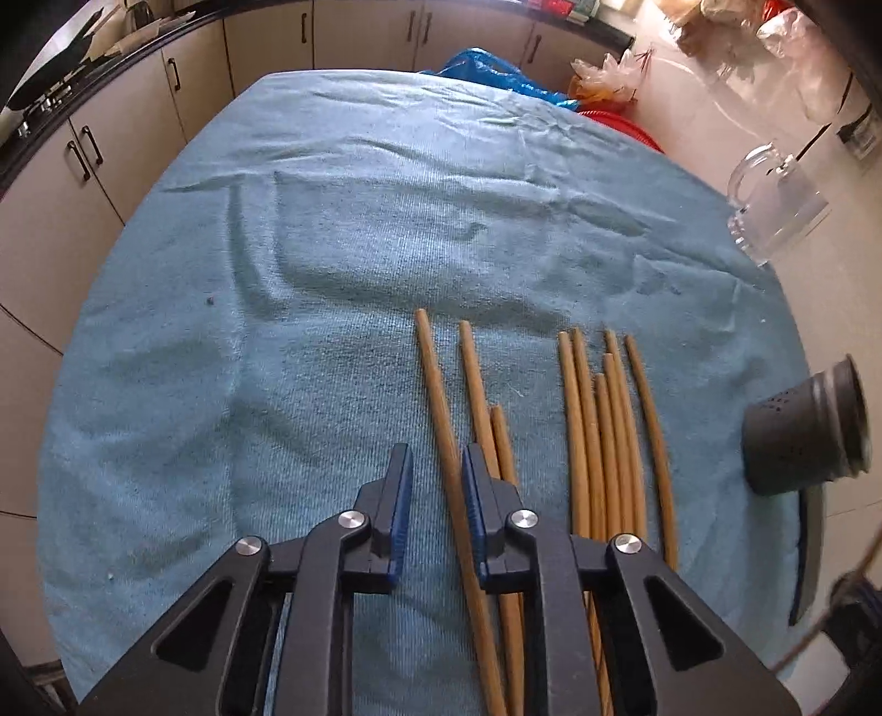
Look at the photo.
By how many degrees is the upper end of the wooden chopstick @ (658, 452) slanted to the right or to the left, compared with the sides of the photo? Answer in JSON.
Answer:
{"direction": "left", "degrees": 11}
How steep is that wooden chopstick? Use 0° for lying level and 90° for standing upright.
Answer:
1 degree
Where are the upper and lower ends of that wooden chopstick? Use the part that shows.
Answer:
(627, 335) and (671, 571)
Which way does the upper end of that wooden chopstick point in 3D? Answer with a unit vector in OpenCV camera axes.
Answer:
[-0.12, -0.92, 0.38]
